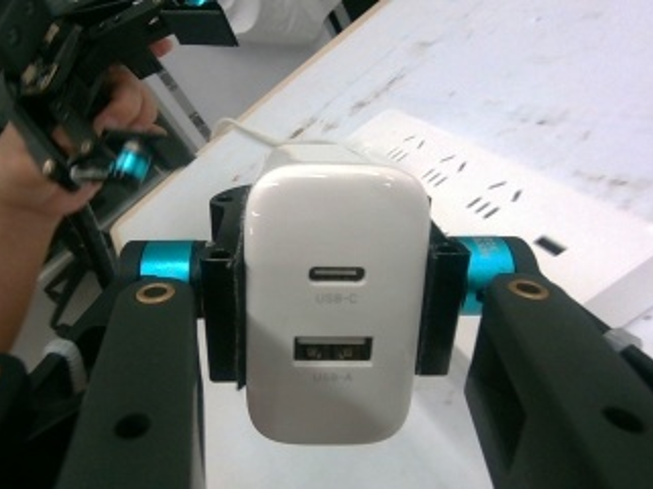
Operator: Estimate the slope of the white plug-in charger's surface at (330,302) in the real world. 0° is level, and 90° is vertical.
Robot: 68°
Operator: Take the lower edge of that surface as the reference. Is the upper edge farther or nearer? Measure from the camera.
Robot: nearer
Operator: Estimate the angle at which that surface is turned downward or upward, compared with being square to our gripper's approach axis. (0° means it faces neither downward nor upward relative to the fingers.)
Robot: upward by 3°
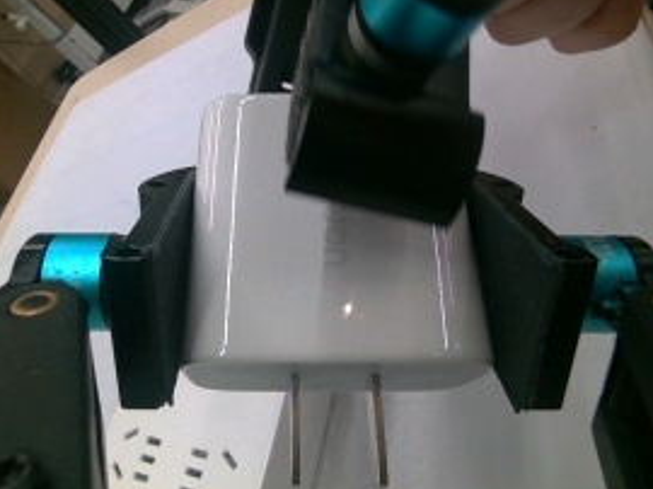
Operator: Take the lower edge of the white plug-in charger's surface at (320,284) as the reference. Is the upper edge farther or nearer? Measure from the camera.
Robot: farther
